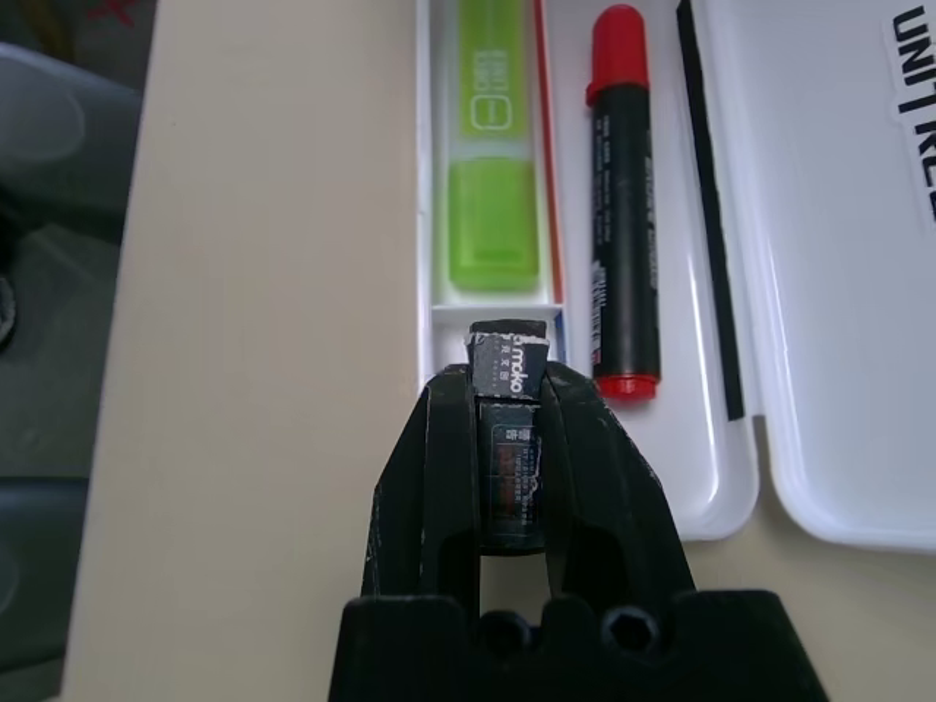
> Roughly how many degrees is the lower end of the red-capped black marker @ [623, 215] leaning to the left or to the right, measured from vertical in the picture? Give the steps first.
Ends: lower [627, 399]; upper [617, 5]
Result: Right by 1°.
